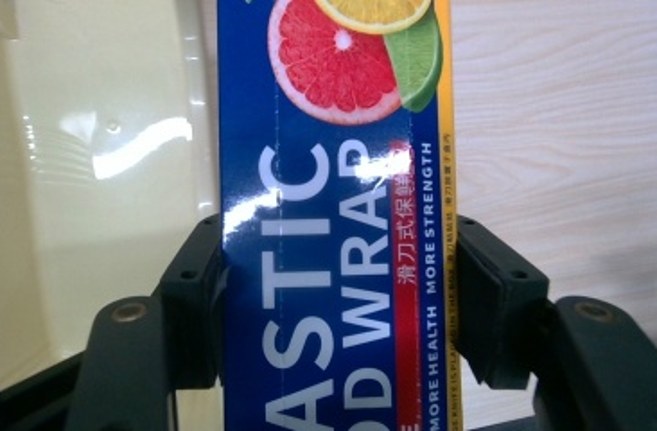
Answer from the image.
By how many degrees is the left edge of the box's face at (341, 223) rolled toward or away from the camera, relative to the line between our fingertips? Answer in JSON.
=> {"direction": "toward", "degrees": 3}
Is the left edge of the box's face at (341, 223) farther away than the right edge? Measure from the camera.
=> no
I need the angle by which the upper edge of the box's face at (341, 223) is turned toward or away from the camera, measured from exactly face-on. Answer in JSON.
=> {"direction": "away", "degrees": 1}
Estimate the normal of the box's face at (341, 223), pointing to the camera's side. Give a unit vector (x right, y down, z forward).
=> x=0.13, y=-0.04, z=-0.99
